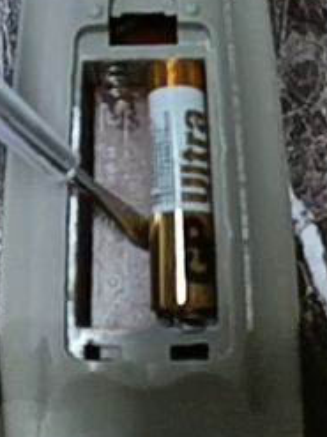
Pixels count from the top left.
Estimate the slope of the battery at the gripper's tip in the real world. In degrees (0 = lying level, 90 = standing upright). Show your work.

Ends: upper column 178, row 58; lower column 180, row 325
Axis, lower to upper (right, down, forward): (0.00, -1.00, 0.09)
Up: (-0.61, 0.01, -0.79)
Result: 5 deg

